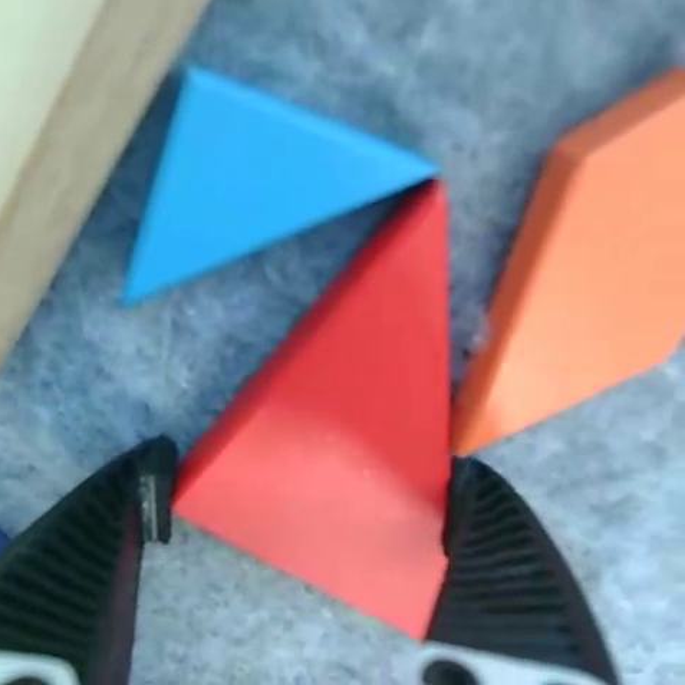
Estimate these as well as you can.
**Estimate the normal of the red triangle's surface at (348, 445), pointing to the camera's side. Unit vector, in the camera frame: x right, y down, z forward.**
[0.13, 0.48, -0.87]

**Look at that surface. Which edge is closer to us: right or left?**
the left edge

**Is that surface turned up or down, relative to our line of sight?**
down

